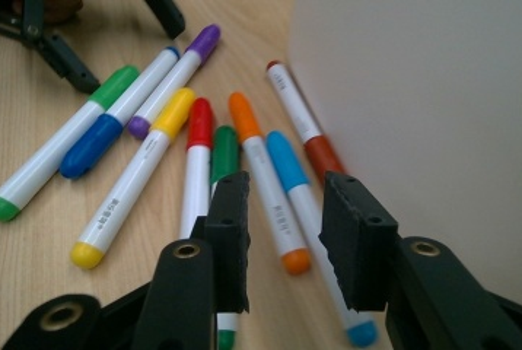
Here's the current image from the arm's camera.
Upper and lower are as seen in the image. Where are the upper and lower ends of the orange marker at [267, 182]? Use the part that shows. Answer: [234, 93] and [300, 274]
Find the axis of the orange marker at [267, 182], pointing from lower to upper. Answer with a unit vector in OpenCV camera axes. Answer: x=-0.29, y=-0.81, z=0.51
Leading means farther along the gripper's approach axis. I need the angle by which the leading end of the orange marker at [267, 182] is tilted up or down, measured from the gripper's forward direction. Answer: 40° up
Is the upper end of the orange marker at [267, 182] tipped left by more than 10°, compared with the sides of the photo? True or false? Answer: true
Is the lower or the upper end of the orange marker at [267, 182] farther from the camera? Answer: upper
